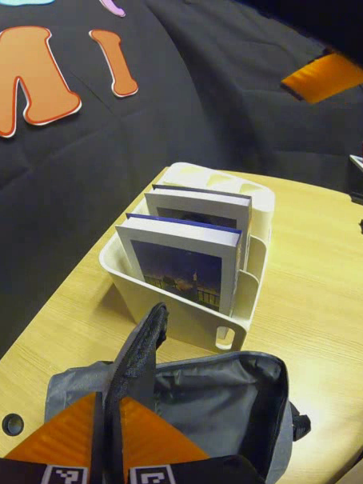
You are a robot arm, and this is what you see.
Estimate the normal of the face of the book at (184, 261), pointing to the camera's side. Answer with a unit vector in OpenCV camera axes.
x=-0.42, y=0.63, z=-0.66

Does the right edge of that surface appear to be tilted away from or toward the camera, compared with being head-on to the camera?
toward

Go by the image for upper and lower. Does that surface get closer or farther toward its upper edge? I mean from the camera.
closer

